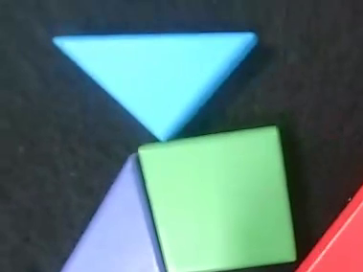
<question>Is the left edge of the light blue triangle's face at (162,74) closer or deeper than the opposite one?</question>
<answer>deeper</answer>
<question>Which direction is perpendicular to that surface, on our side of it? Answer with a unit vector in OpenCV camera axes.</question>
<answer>(-0.29, 0.13, -0.95)</answer>
